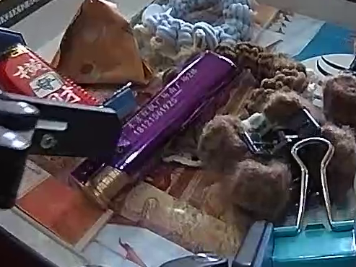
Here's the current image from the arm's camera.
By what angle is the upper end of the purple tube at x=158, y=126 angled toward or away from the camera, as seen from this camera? Away by 18 degrees
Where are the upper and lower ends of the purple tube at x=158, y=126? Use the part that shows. x=227, y=57 and x=91, y=196
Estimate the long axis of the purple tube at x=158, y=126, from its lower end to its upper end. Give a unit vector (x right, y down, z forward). [0.66, -0.68, 0.31]
